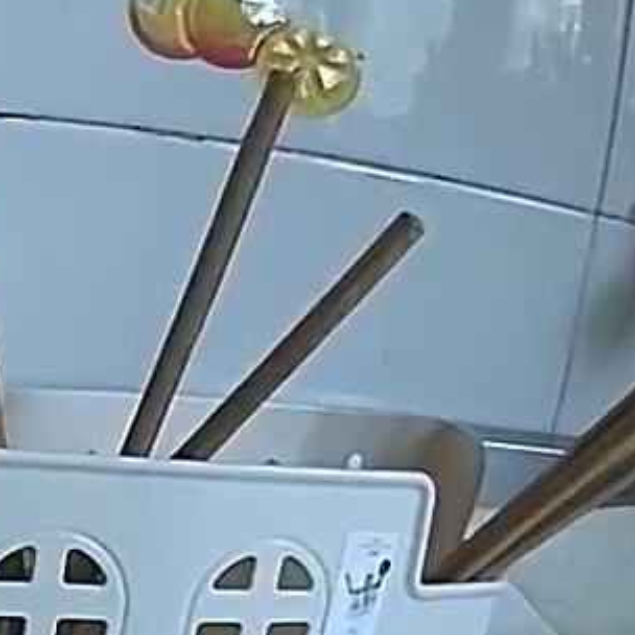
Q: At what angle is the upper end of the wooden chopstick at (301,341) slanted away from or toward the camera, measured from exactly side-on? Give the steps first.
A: Ends: upper (418,218); lower (183,466)
Axis, lower to upper (right, down, forward): (0.67, -0.72, -0.18)
Result: Toward by 12°
